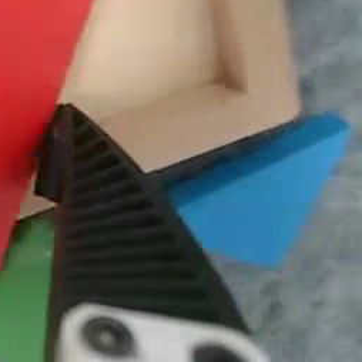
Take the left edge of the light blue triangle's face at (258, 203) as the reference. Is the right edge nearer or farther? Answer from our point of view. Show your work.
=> Normal (right, down, forward): x=0.36, y=0.53, z=-0.77
Result: farther
